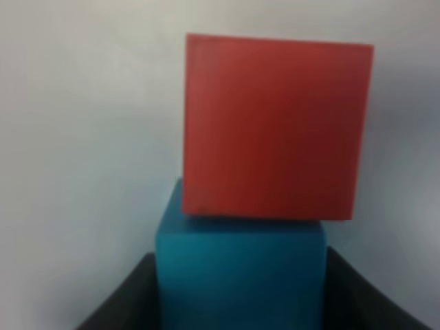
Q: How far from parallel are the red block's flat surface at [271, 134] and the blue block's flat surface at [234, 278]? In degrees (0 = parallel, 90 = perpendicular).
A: 1 degree
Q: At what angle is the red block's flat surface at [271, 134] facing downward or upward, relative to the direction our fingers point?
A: 9 degrees up
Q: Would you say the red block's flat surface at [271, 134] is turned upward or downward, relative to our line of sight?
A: down
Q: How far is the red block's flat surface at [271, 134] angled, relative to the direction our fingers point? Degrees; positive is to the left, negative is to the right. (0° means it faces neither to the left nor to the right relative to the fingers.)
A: -2
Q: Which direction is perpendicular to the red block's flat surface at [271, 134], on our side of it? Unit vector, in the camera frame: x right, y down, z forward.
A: x=0.03, y=0.22, z=-0.97
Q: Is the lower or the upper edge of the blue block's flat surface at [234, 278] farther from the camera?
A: lower
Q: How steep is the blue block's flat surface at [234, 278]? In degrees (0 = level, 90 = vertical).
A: 4 degrees
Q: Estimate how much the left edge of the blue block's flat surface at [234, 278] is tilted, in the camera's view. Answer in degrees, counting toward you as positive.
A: 3
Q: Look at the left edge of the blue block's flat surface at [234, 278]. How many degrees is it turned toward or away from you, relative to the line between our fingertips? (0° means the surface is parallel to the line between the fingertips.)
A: 0 degrees
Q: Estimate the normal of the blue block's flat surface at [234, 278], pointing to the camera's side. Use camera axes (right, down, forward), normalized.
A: x=0.01, y=0.22, z=-0.98
